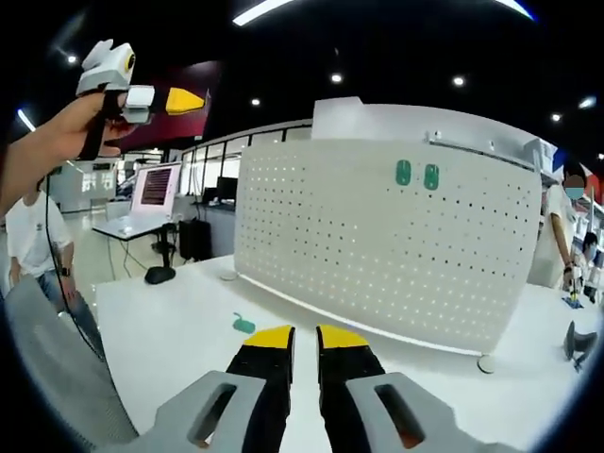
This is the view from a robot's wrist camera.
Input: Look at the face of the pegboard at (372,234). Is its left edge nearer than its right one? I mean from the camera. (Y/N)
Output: N
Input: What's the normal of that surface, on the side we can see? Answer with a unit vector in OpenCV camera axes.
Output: (-0.55, 0.08, -0.83)
